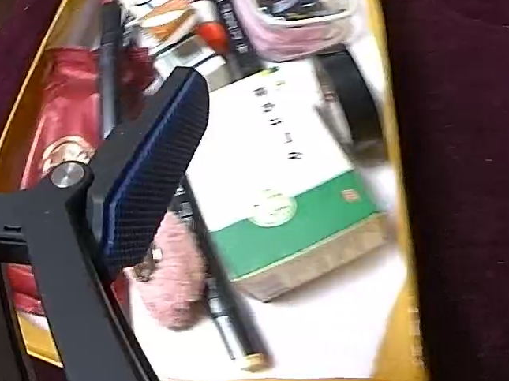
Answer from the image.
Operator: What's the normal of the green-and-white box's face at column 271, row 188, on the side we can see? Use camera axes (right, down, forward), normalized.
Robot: x=-0.24, y=-0.43, z=-0.87
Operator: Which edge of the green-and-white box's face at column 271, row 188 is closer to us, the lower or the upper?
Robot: lower
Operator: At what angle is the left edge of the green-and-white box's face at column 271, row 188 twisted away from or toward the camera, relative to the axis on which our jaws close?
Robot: 3° away
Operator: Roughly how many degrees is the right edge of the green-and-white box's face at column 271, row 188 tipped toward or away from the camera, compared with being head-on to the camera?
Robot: 14° toward
